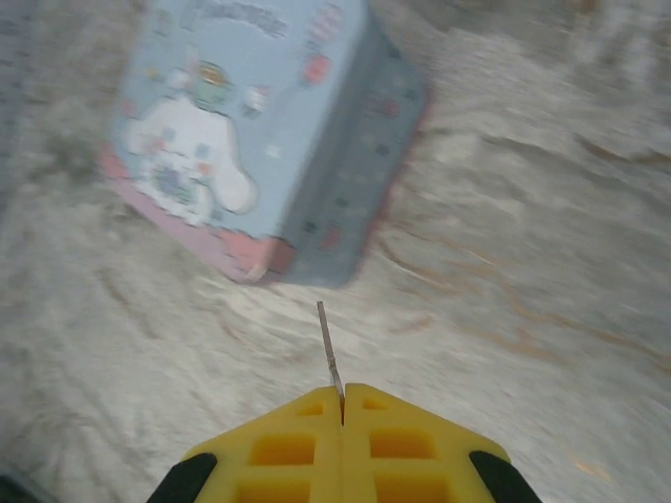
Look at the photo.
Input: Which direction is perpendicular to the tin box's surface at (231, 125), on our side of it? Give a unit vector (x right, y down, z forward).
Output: [-0.57, -0.12, -0.81]
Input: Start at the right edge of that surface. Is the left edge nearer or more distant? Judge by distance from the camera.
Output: More distant.
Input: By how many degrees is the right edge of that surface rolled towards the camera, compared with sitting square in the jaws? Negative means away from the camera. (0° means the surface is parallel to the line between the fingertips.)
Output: 34
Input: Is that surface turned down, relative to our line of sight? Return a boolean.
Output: False
